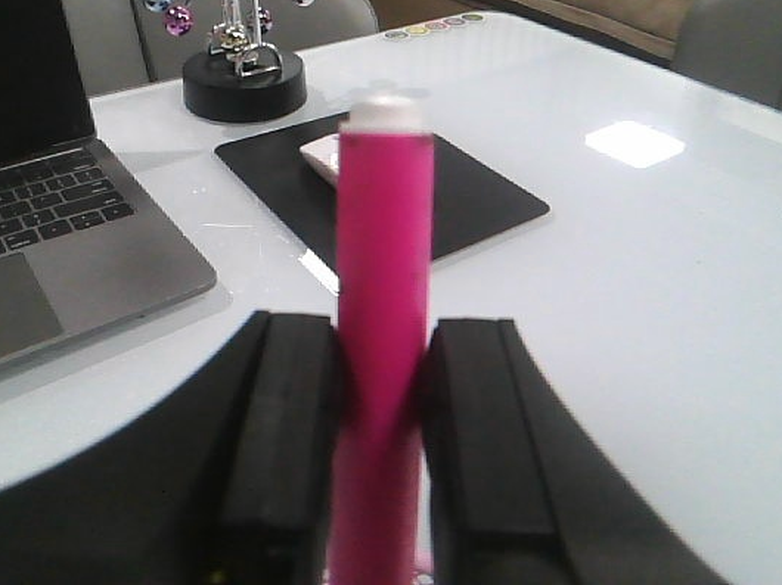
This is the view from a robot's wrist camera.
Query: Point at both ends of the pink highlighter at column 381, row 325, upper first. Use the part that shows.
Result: column 384, row 96 and column 378, row 584
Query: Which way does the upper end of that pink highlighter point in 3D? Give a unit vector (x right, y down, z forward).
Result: [0.01, -0.96, -0.28]
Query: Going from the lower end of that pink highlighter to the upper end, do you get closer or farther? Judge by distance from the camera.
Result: Closer
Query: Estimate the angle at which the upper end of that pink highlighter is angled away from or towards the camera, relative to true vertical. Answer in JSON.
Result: {"direction": "away", "degrees": 23}
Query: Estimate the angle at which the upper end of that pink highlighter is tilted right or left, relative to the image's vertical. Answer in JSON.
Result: {"direction": "right", "degrees": 1}
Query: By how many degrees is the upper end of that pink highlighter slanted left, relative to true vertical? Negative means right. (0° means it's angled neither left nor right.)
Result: 3
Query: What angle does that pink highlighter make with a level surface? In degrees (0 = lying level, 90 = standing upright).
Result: 67°
